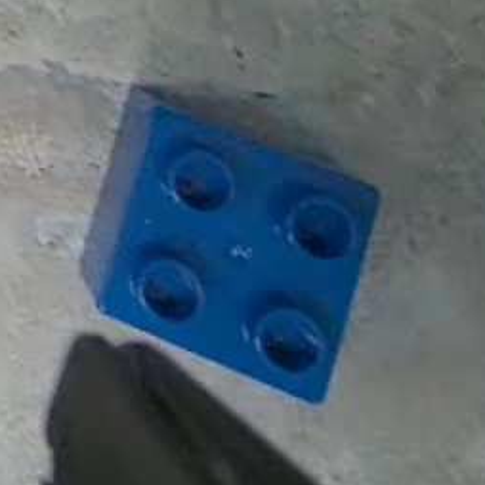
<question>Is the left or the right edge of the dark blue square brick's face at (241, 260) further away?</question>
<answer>The right edge</answer>
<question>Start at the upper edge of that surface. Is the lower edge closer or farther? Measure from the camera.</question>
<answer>Farther</answer>
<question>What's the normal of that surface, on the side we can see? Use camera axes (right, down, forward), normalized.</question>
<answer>(0.25, 0.18, -0.95)</answer>
